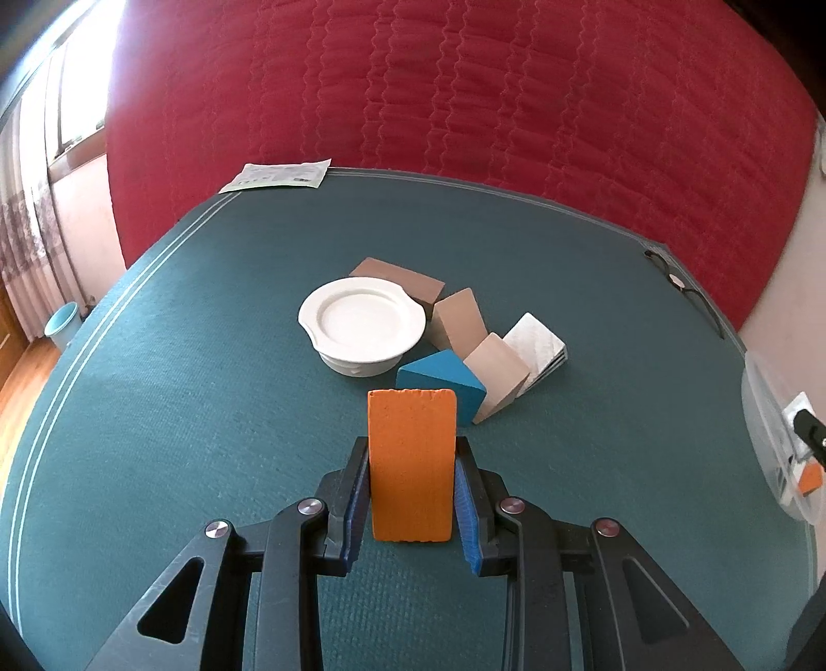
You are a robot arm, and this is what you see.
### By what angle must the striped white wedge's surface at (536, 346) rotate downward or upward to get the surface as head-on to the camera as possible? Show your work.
Normal (right, down, forward): [-0.49, -0.25, -0.84]
Result: turn it 13 degrees down

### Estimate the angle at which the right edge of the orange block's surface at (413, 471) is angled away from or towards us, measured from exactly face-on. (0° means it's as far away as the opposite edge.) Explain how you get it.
Normal (right, down, forward): [0.02, -0.02, -1.00]
Result: 2 degrees away

